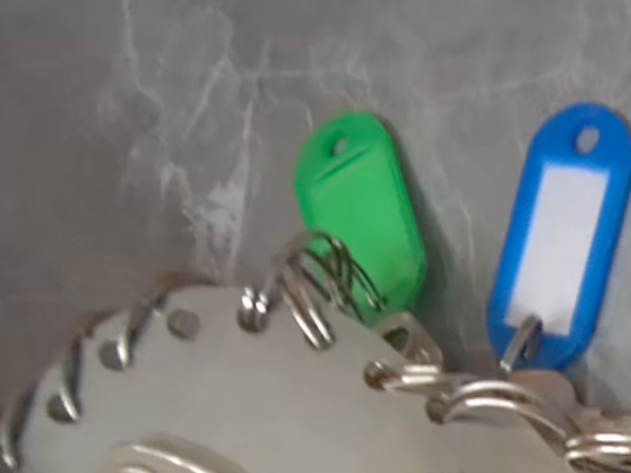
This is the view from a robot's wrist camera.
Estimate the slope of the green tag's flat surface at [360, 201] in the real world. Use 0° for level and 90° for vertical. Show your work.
Normal (right, down, forward): (-0.67, -0.46, -0.57)
Up: (-0.66, -0.43, -0.61)
Result: 3 degrees
